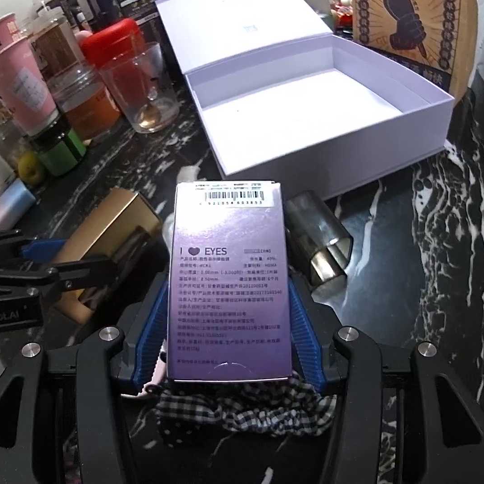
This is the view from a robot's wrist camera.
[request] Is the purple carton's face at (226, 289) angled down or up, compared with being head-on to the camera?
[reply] Up
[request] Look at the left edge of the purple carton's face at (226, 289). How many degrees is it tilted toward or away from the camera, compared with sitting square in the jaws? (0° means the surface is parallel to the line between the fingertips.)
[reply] 1 degree away from the camera
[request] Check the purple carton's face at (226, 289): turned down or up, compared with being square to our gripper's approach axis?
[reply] Up
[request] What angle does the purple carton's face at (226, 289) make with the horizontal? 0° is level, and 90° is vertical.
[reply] 20 degrees
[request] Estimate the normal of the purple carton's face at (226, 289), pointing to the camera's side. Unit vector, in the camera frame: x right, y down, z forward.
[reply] [0.03, -0.32, -0.95]
